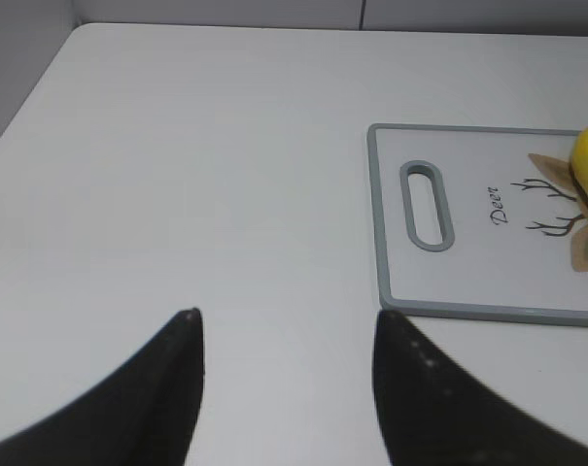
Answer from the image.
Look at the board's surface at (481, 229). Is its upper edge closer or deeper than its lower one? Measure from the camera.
deeper
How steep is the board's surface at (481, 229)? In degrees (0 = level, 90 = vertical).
0 degrees
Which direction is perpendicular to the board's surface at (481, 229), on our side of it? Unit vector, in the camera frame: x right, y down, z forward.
[0.02, -0.62, -0.79]
